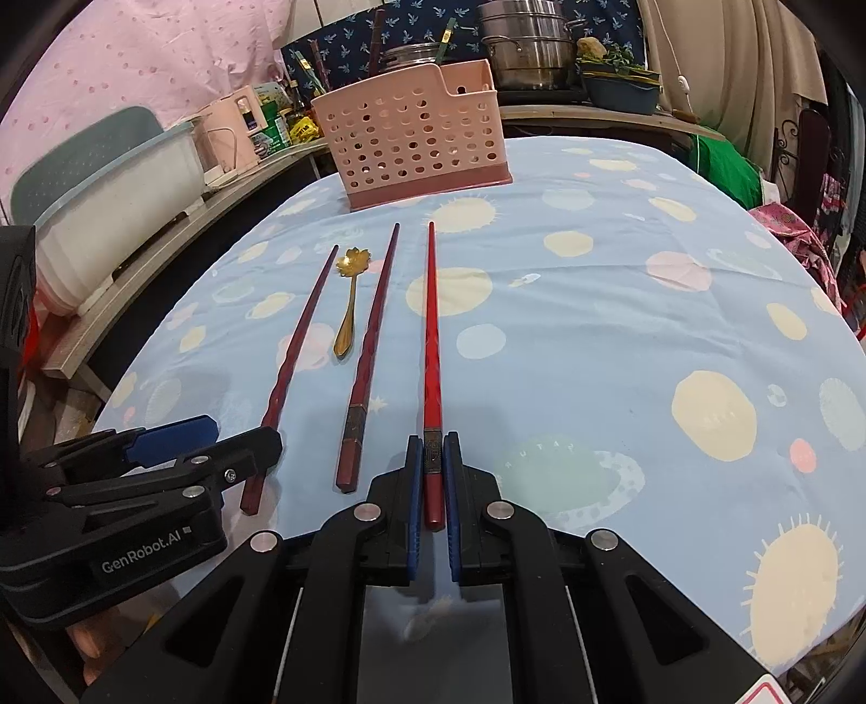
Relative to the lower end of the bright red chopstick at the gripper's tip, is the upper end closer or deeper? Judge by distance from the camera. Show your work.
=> Ends: upper (431, 221); lower (433, 530)
Axis, lower to upper (right, down, forward): (-0.01, -0.69, 0.72)
Result: deeper
